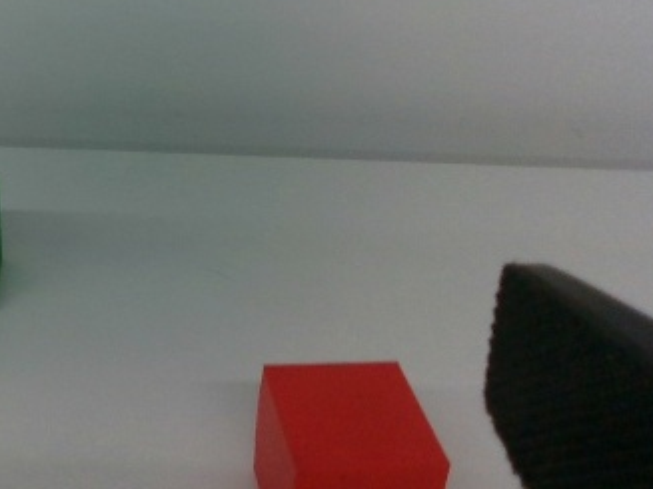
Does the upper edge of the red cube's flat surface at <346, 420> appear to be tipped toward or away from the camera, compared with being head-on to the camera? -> away from the camera
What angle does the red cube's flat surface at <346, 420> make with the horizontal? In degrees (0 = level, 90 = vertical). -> 5°
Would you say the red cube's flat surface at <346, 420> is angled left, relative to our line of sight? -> nope
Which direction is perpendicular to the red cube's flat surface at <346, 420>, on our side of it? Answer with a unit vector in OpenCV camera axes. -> [0.12, -0.82, -0.57]
